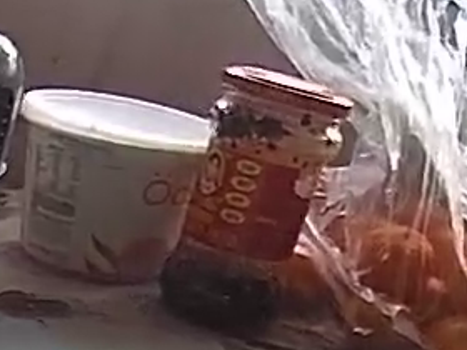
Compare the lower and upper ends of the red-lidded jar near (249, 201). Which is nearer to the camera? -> Upper.
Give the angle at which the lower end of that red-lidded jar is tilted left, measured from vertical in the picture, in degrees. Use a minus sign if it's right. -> 20
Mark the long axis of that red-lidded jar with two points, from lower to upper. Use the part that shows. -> (204, 329) and (296, 76)
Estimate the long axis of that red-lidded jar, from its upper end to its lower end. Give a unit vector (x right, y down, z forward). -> x=-0.30, y=0.93, z=0.20
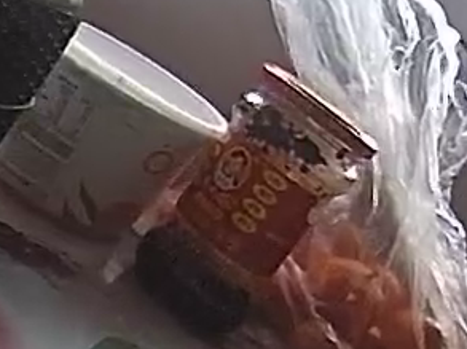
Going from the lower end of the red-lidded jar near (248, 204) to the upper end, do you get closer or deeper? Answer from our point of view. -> Closer.
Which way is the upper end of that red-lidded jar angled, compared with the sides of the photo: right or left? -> Right.
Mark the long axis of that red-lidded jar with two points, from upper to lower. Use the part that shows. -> (321, 96) and (173, 313)
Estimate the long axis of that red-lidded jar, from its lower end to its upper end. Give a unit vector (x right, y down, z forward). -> x=0.56, y=-0.81, z=-0.17
